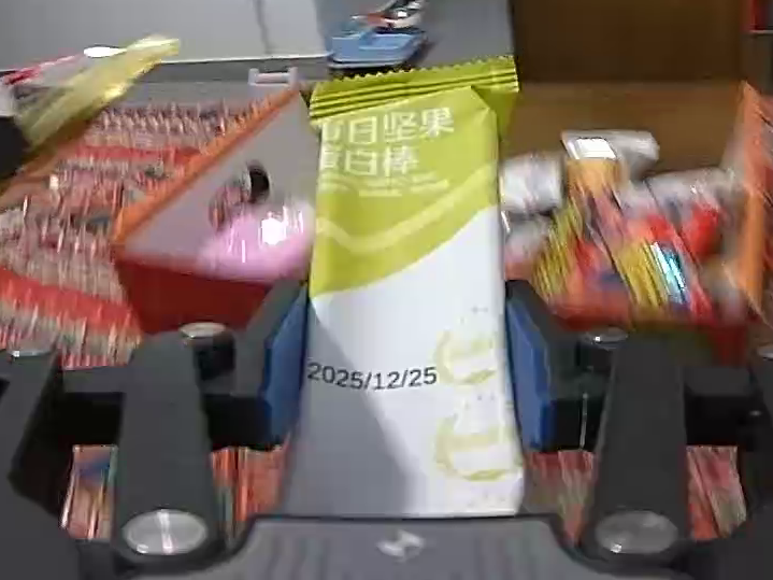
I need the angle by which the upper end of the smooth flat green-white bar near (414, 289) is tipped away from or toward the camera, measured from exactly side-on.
41° away
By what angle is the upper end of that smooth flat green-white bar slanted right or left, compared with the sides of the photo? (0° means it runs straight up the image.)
0°
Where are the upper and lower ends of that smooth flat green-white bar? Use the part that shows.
(415, 59) and (413, 517)
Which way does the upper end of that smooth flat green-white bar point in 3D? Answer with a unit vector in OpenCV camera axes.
(0.03, -0.79, 0.61)
